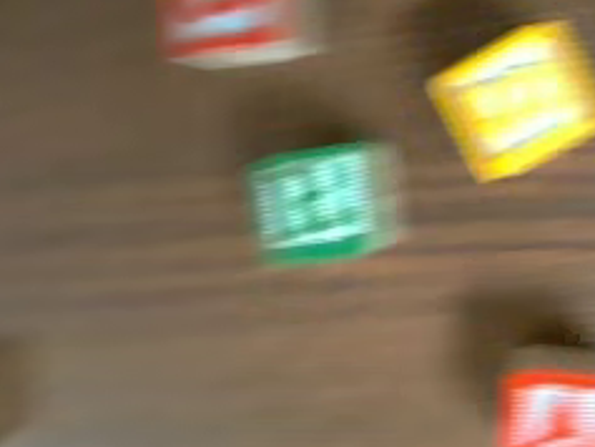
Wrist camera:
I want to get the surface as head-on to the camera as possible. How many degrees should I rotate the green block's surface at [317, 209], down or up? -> Turn it 4° up.
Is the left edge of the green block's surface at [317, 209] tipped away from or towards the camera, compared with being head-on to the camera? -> Away from the camera.
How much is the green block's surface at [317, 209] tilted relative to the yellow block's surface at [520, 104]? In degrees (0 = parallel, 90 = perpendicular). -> 1°.
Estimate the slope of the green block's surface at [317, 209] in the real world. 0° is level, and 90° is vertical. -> 1°.
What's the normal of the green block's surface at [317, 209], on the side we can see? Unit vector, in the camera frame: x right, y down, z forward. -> x=-0.30, y=0.09, z=-0.95
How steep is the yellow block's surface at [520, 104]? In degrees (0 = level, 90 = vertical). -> 0°.
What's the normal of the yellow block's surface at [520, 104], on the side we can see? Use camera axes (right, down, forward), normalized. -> x=-0.29, y=0.09, z=-0.95
